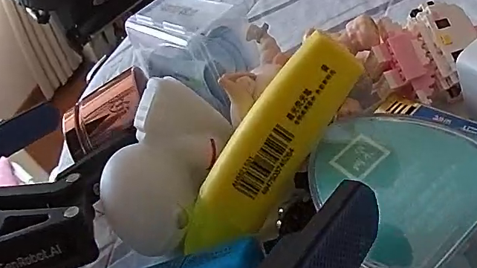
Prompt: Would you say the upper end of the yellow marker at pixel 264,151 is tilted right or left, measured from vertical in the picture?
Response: right

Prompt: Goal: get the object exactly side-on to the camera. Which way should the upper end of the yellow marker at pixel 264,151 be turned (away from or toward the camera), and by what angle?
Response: turn it away from the camera by 23 deg

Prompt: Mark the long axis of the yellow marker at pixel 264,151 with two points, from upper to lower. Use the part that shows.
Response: 343,47 and 197,261

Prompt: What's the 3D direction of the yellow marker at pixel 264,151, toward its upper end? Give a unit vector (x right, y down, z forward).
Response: [0.55, -0.75, -0.37]

